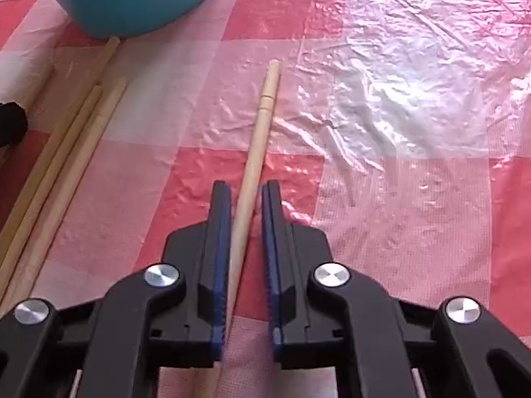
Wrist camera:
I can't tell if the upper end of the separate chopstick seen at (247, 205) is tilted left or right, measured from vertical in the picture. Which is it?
Right
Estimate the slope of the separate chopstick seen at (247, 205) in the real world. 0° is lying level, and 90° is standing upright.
3°
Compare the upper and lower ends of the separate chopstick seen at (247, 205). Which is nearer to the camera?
Lower
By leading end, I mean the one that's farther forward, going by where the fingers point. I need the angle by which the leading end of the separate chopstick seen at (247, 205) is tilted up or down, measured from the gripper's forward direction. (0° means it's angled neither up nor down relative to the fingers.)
34° up
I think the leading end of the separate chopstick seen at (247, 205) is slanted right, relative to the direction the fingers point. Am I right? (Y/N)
Y
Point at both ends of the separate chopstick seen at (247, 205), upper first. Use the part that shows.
(272, 59) and (220, 349)
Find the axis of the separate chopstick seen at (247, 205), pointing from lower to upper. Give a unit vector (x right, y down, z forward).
[0.14, -0.88, 0.45]
